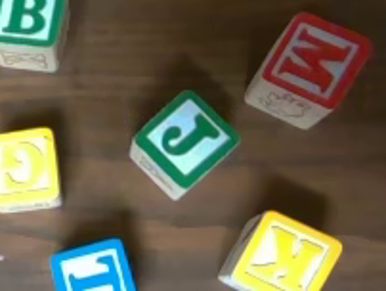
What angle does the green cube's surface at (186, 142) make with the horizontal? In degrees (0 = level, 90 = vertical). 1 degree
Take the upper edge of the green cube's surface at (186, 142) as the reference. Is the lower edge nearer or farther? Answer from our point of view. Nearer
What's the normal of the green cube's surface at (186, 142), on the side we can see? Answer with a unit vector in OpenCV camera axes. [0.12, -0.23, -0.97]
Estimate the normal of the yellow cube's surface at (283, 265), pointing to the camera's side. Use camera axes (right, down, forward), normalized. [0.13, -0.24, -0.96]
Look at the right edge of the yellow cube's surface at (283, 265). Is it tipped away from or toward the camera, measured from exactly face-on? Away from the camera
